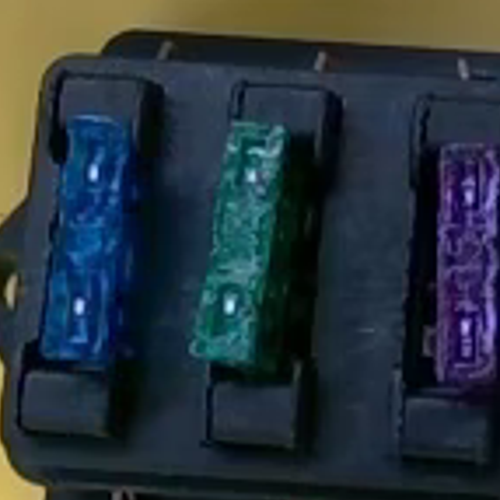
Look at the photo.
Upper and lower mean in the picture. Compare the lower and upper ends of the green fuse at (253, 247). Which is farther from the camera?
upper
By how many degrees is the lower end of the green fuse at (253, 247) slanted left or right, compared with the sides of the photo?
left by 7 degrees
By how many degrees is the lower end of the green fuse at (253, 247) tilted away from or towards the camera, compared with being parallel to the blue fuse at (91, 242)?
away by 1 degree
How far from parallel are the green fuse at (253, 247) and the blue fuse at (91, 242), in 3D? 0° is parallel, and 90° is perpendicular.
3 degrees
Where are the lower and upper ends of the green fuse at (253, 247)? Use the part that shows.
(238, 371) and (267, 124)
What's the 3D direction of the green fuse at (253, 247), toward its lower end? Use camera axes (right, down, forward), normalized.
(-0.11, 0.98, -0.18)
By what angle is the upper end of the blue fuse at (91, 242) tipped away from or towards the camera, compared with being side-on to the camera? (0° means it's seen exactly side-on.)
away by 11 degrees
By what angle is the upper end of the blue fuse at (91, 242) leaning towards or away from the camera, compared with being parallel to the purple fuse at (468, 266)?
towards by 3 degrees
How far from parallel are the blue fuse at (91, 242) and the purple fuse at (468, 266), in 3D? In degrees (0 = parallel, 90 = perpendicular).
3 degrees
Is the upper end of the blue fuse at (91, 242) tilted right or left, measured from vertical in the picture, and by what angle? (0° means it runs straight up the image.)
right by 5 degrees
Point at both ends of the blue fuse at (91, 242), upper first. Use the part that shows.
(101, 118) and (80, 366)
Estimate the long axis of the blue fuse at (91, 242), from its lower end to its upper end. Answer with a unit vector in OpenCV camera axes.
(0.06, -0.98, 0.20)
